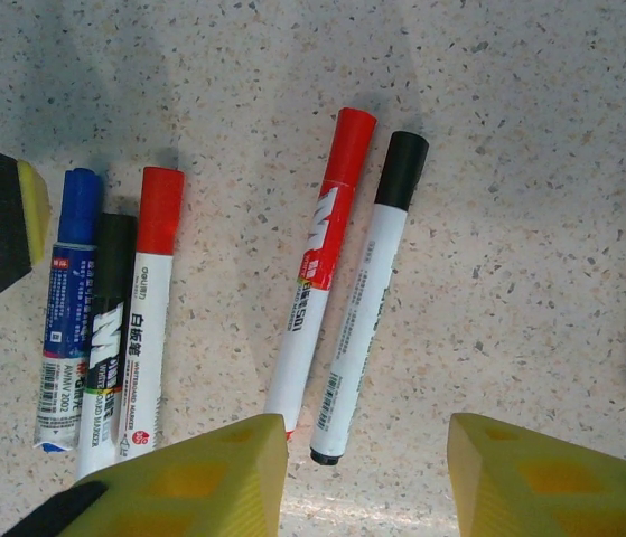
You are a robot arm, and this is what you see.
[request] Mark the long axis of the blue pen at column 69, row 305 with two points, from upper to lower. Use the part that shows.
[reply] column 82, row 168 and column 56, row 451
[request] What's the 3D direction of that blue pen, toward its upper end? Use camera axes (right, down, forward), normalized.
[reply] x=0.10, y=-1.00, z=-0.01
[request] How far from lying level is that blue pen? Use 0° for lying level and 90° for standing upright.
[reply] 2°.
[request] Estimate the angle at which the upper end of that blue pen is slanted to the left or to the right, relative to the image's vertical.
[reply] 5° to the right.
